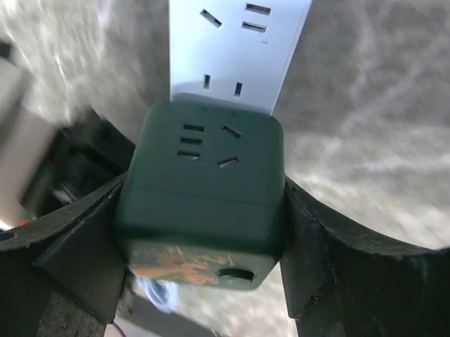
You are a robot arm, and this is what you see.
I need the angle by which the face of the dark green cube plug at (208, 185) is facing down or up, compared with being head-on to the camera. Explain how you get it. Normal (right, down, forward): x=0.06, y=-0.32, z=-0.95
Result: 16° up
